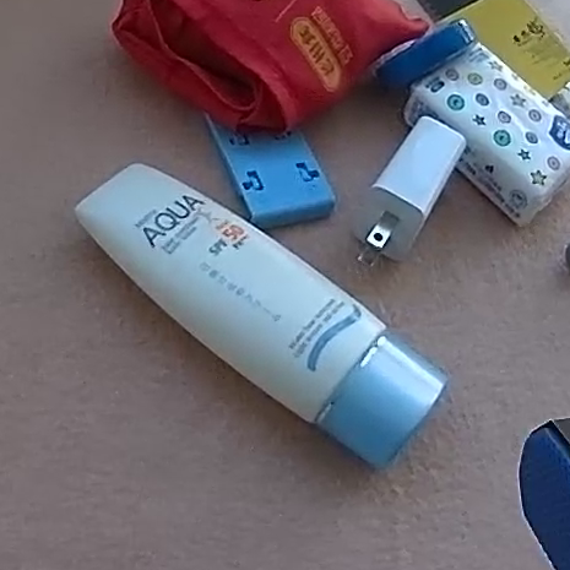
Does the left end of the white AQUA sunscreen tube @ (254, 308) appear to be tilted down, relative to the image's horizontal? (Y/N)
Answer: N
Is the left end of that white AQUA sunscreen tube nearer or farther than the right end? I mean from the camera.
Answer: farther
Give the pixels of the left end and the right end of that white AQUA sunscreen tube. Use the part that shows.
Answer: (94, 183) and (416, 431)
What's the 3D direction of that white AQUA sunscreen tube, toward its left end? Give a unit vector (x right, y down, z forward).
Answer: [-0.78, -0.59, 0.22]
